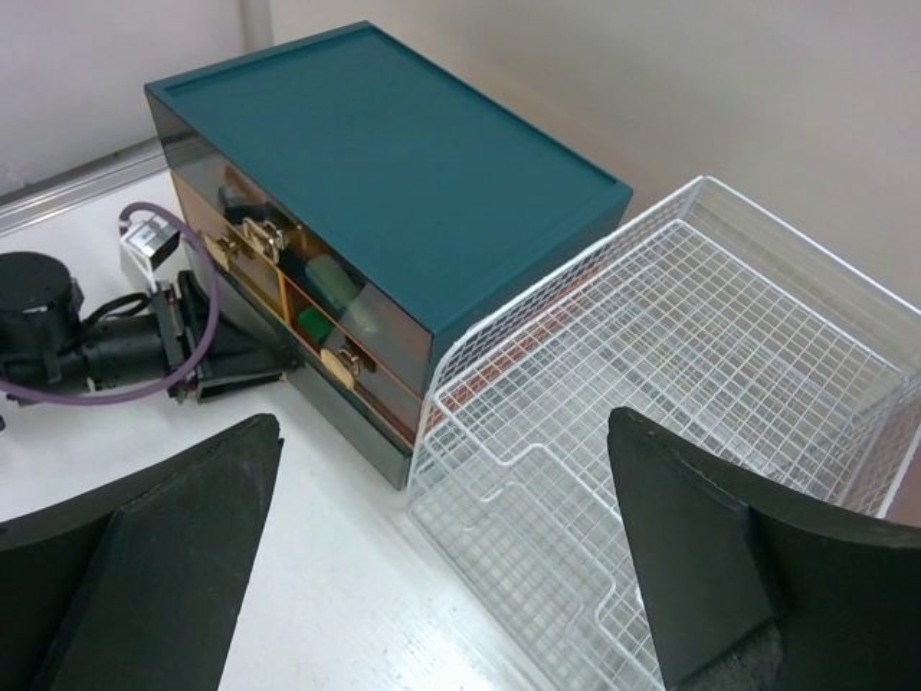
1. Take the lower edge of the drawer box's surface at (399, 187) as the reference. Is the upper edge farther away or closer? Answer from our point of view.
farther away
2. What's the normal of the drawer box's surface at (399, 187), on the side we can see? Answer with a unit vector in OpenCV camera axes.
x=0.15, y=-0.59, z=-0.79
